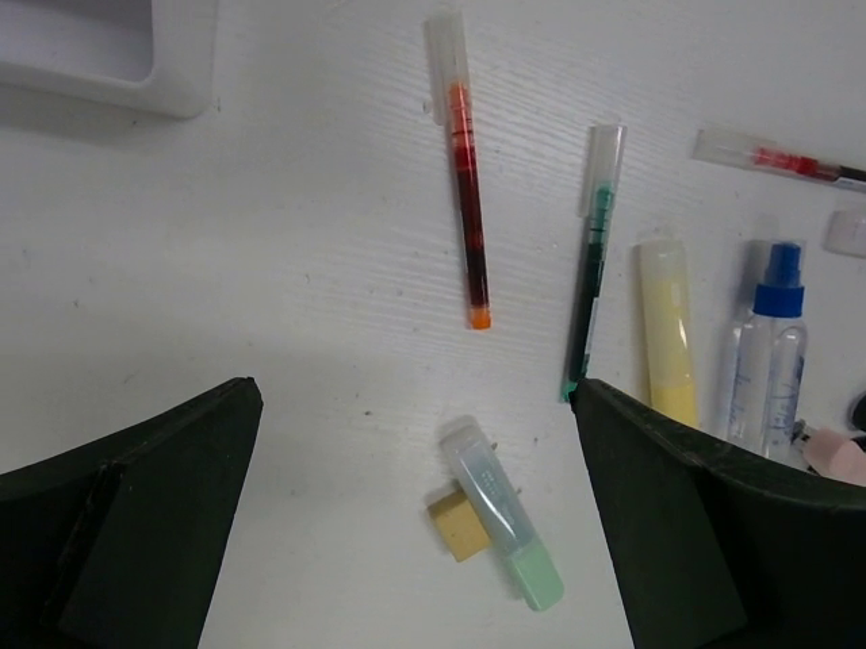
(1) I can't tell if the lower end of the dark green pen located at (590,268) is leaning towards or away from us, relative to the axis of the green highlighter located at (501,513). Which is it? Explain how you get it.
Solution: Ends: lower (573,402); upper (608,124)
Axis, upper to lower (right, down, forward): (-0.07, 0.98, 0.18)
Other ends: lower (549,606); upper (458,430)
Other axis, upper to lower: (0.44, 0.87, 0.21)
Result: Towards us.
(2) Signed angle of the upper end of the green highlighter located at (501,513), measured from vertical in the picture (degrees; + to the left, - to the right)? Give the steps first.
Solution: Ends: upper (458,430); lower (549,606)
Result: 27
